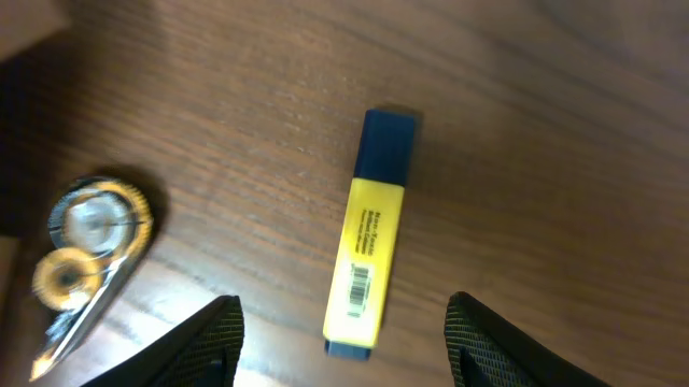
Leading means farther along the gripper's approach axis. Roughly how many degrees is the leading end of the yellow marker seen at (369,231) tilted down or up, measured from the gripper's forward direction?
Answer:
Up by 64°
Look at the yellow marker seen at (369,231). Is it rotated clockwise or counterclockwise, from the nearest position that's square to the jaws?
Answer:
Clockwise
